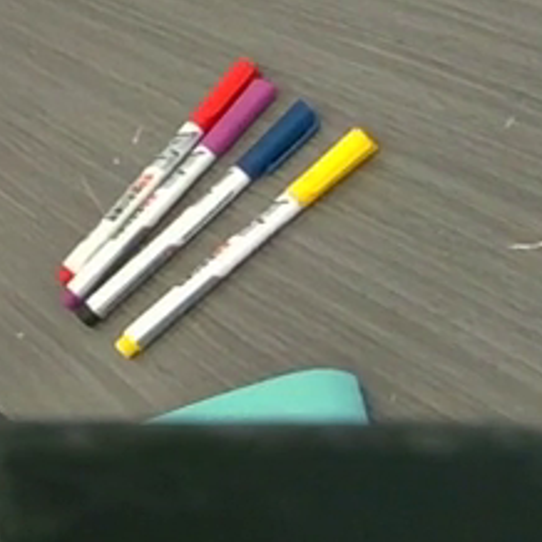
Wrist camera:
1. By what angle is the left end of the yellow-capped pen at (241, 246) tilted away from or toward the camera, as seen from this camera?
2 degrees toward
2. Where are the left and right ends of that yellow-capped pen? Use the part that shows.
(120, 351) and (369, 135)
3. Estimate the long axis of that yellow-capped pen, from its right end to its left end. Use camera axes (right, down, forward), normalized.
(-0.73, 0.68, -0.04)
